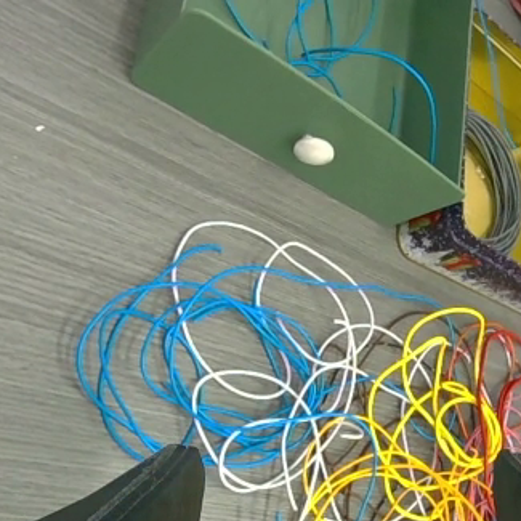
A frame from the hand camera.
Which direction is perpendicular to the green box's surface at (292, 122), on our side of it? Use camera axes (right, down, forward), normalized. x=-0.16, y=0.90, z=-0.40
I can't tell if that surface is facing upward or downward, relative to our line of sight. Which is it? downward
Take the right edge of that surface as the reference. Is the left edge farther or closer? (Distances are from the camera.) farther
